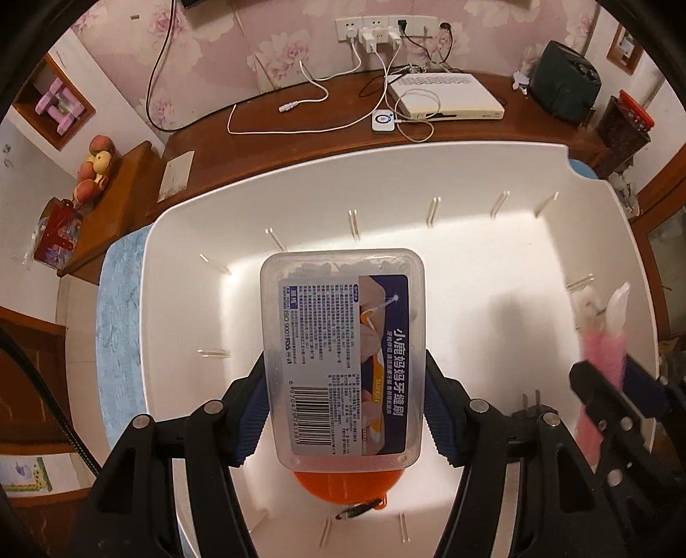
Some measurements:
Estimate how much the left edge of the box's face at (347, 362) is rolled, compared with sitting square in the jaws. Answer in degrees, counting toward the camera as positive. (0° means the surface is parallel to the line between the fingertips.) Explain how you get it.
Normal (right, down, forward): [-0.02, -0.05, -1.00]
Line between the fingertips: [1.00, 0.01, 0.01]
Result: -2
